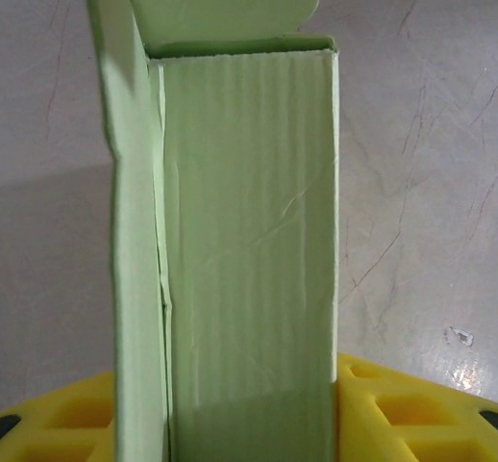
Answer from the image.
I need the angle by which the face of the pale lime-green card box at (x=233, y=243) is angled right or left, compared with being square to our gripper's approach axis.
1° right
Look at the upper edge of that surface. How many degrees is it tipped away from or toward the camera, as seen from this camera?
3° toward
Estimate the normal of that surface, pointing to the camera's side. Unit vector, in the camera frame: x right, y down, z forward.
(0.03, 0.01, -1.00)
